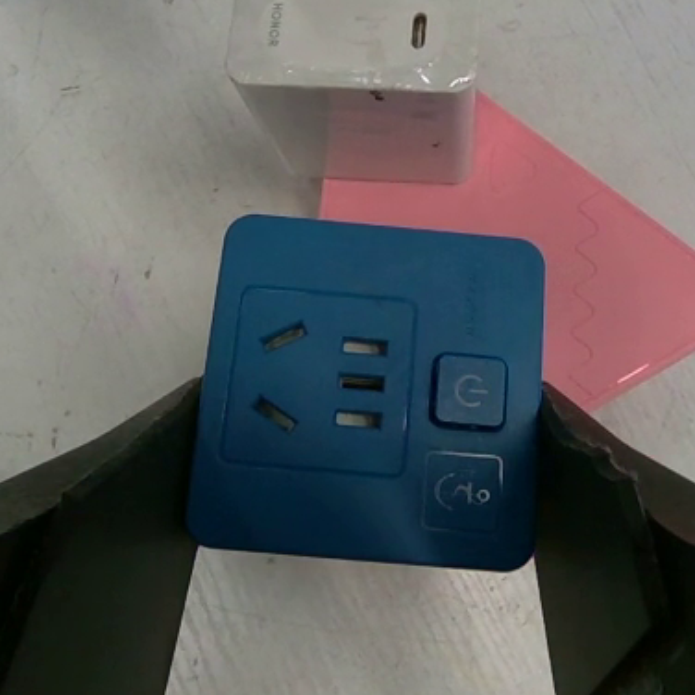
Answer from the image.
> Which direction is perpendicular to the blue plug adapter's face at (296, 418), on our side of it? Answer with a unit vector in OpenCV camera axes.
[-0.04, -0.24, -0.97]
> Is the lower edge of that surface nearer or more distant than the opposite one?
Nearer.
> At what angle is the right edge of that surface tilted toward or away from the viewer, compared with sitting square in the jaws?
Away from the viewer by 2 degrees.
